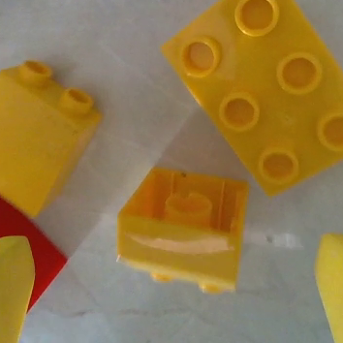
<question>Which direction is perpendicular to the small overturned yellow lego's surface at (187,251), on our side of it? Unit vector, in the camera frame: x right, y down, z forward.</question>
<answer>(-0.24, 0.32, -0.91)</answer>
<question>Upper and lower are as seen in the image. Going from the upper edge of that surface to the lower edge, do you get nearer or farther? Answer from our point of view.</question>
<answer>farther</answer>
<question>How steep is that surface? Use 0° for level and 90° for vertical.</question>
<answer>5°</answer>
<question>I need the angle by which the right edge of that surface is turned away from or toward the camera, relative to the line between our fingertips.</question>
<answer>14° toward</answer>
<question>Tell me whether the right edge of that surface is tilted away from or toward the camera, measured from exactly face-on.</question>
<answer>toward</answer>
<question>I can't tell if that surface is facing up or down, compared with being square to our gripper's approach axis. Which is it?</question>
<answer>up</answer>
